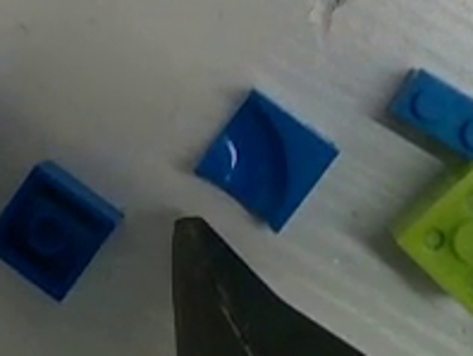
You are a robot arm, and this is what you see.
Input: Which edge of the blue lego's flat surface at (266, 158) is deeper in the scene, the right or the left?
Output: left
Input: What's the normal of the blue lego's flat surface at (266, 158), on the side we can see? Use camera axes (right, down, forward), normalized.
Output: [-0.46, 0.05, -0.89]
